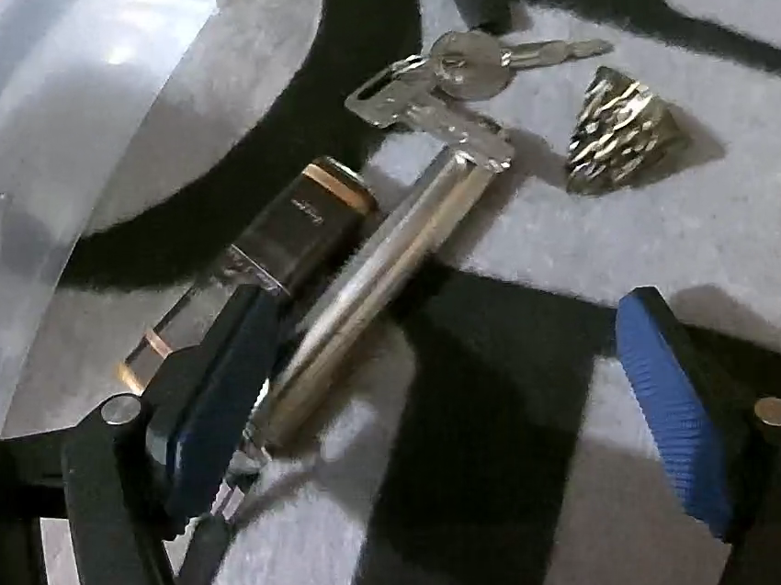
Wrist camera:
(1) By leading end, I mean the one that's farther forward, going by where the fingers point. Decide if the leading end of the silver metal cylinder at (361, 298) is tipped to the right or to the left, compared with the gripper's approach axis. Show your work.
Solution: Ends: upper (468, 153); lower (254, 442)
Axis, lower to upper (right, down, forward): x=0.57, y=-0.80, z=0.20
Fingers: x=0.09, y=-0.48, z=0.87
Result: To the right.
